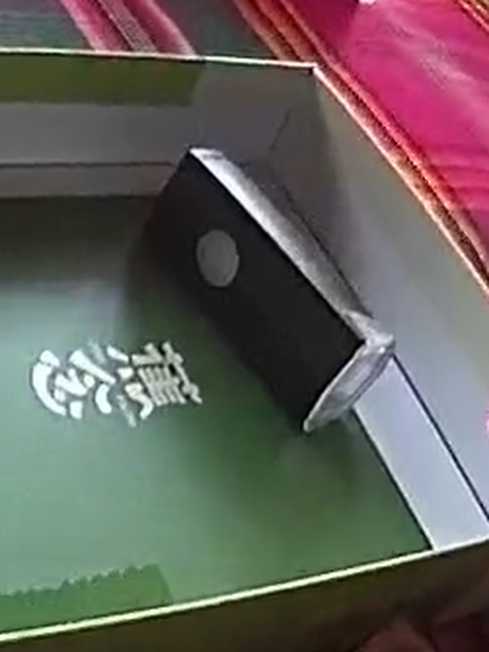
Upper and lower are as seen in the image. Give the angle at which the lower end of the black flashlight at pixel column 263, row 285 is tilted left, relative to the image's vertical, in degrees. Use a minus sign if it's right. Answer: -37
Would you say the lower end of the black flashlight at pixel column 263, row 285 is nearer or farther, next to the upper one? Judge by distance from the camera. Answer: nearer
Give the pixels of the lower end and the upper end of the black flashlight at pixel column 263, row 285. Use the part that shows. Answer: column 353, row 408 and column 168, row 165
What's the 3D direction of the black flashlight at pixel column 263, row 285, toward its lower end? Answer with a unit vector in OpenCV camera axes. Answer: x=0.57, y=0.75, z=-0.34
